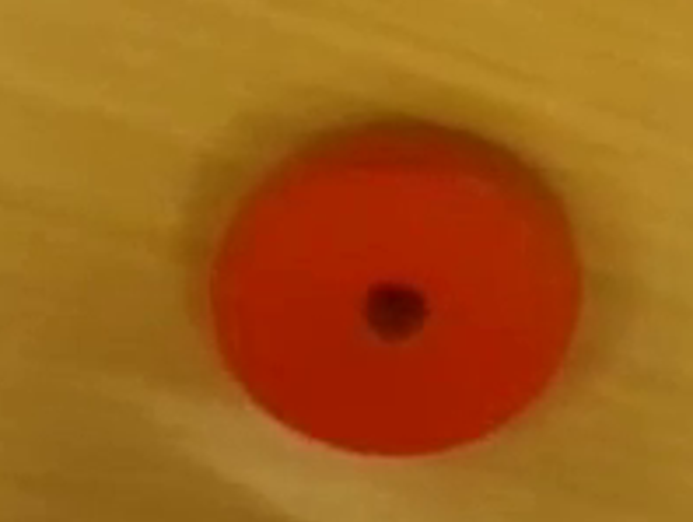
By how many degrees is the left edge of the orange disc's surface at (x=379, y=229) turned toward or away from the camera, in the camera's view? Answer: away from the camera by 8 degrees
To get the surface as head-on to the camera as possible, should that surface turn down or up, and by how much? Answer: turn it up by 23 degrees
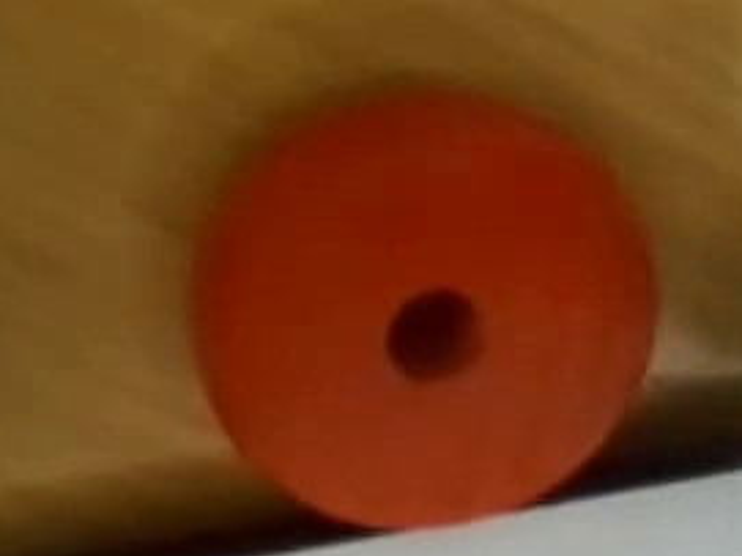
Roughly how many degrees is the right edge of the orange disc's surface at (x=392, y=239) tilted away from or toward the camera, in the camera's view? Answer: away from the camera by 17 degrees
